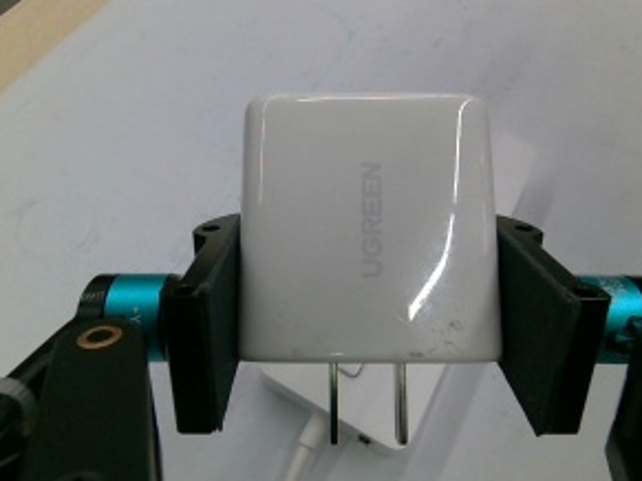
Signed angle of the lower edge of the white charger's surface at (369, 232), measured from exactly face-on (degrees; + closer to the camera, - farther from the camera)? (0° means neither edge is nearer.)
6
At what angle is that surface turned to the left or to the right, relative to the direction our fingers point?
To the left by 4°
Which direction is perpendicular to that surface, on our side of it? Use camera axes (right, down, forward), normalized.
[-0.07, -0.09, -0.99]
